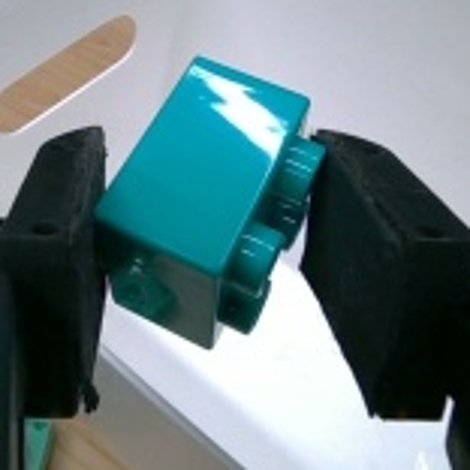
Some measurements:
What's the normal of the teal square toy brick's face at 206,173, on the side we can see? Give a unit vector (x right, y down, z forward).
[0.03, -0.43, -0.90]
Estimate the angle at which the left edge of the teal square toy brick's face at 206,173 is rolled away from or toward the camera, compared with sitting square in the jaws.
away by 5°
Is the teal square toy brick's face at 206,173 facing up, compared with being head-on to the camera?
yes
